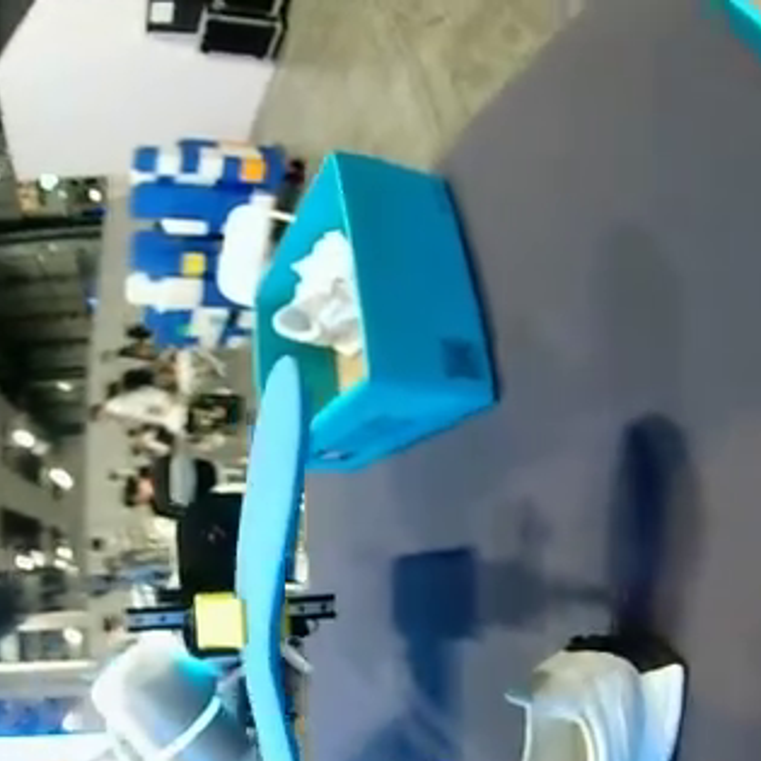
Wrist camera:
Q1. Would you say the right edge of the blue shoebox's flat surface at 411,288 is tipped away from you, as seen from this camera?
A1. Yep.

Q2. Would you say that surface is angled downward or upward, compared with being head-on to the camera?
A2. Upward.

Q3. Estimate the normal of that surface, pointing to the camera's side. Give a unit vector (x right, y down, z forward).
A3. x=0.46, y=-0.35, z=-0.81

